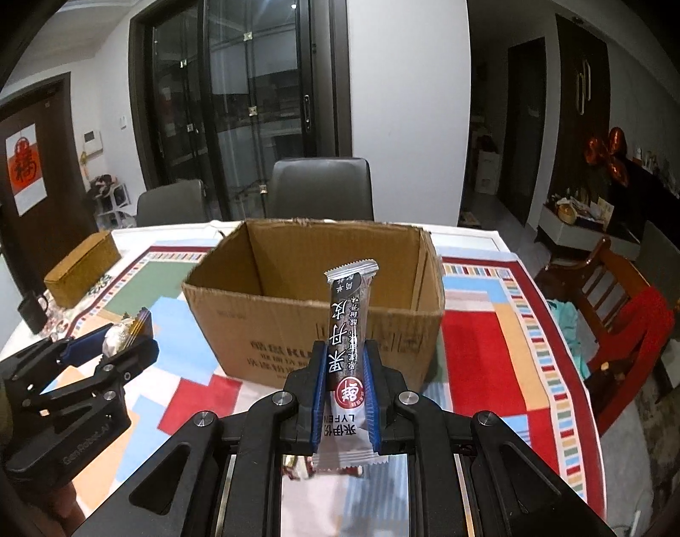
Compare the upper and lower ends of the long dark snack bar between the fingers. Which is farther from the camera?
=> upper
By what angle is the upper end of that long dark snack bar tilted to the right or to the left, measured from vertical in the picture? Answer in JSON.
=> {"direction": "right", "degrees": 1}
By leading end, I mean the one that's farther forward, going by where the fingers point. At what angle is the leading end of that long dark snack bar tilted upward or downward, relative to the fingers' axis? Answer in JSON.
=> {"direction": "up", "degrees": 35}
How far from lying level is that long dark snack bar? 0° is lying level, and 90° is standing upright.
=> 13°
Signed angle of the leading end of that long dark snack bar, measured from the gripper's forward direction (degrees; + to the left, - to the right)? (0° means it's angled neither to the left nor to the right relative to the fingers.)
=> -1
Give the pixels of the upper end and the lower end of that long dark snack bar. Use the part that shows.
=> column 346, row 259 and column 344, row 470
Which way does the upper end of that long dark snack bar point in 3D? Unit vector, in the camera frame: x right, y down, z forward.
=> x=0.02, y=-0.74, z=0.67
